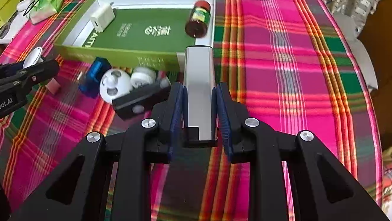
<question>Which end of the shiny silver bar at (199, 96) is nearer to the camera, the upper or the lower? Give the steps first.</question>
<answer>Ends: upper (198, 46); lower (200, 146)
Axis, lower to upper (right, down, forward): x=-0.02, y=-0.97, z=0.26
Result: Lower</answer>
